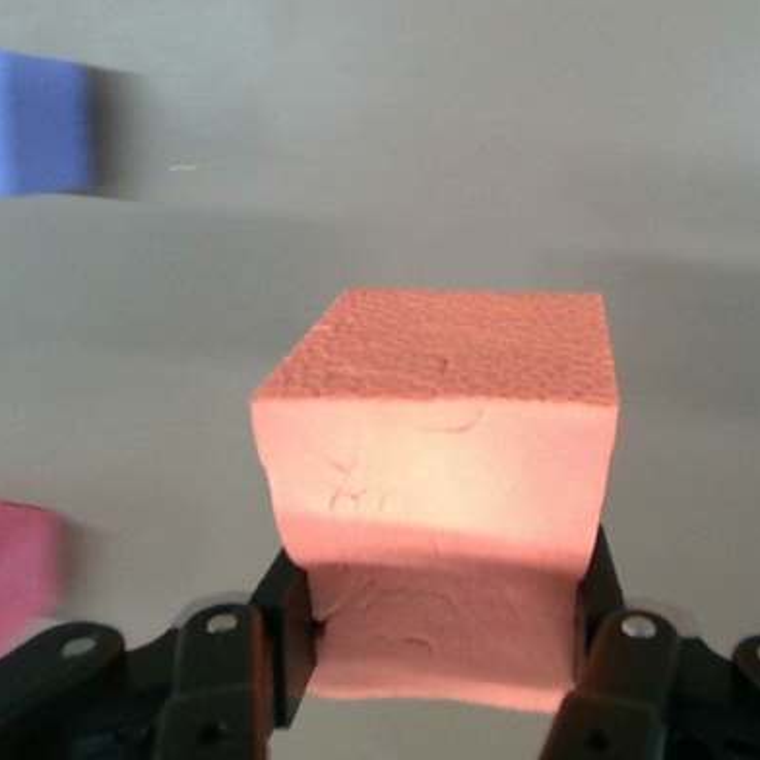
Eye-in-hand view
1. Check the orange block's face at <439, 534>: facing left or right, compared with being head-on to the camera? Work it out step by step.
Normal (right, down, forward): (-0.19, 0.41, -0.89)
Result: Left.
